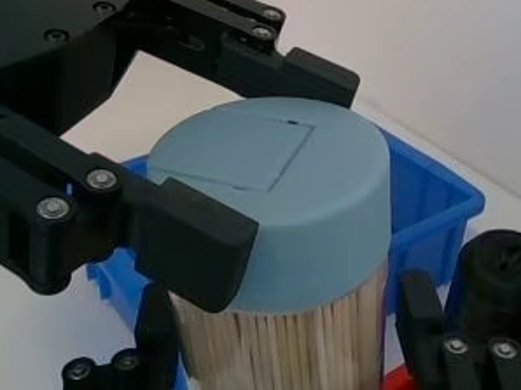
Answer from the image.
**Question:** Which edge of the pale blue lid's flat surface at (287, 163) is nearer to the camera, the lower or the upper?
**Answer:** Lower

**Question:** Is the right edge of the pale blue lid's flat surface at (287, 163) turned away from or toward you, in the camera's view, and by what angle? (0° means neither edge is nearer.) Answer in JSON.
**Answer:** {"direction": "toward", "degrees": 6}

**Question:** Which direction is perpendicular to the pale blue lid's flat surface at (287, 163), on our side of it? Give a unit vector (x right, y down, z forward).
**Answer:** [-0.08, -0.79, -0.60]

